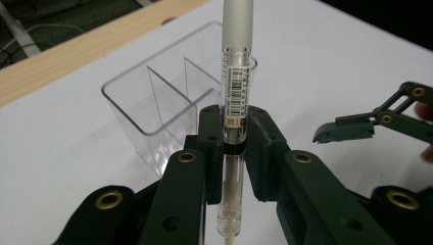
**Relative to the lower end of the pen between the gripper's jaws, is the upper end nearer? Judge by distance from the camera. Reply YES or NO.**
YES

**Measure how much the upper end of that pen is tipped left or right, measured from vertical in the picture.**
Right by 2°

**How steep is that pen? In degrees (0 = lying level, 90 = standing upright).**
46°

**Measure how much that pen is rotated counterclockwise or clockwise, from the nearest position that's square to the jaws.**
Clockwise by 1°

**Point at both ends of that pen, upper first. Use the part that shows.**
x=239, y=0 and x=230, y=244

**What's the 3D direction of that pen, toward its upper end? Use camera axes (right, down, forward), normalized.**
[0.02, -0.97, -0.24]

